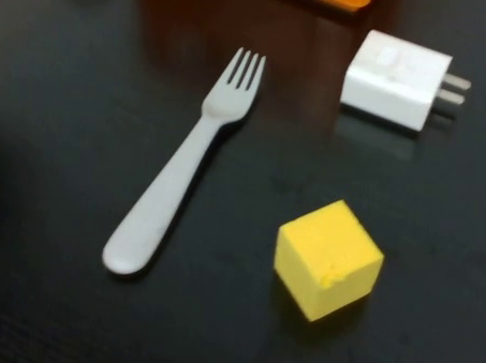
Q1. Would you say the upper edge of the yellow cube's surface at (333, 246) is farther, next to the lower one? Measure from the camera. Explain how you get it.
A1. Normal (right, down, forward): [0.04, -0.58, -0.81]
Result: yes

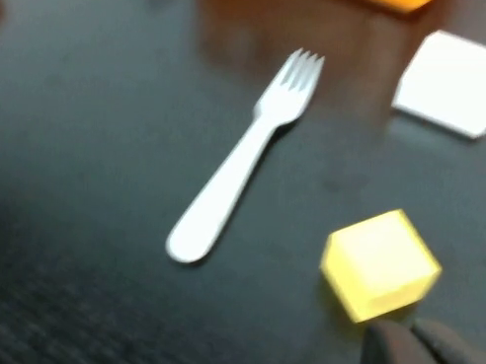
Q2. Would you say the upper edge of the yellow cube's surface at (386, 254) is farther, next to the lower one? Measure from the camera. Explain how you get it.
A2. Normal (right, down, forward): [0.02, -0.53, -0.85]
Result: yes

